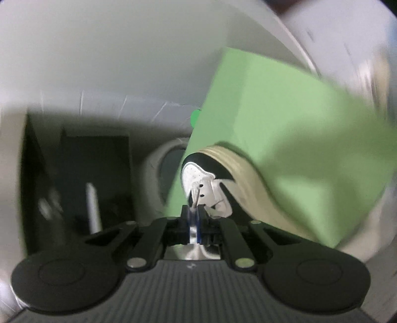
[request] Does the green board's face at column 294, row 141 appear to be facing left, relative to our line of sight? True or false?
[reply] True.
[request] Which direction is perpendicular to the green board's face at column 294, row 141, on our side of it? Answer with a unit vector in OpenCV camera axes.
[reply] [-0.80, 0.01, -0.59]
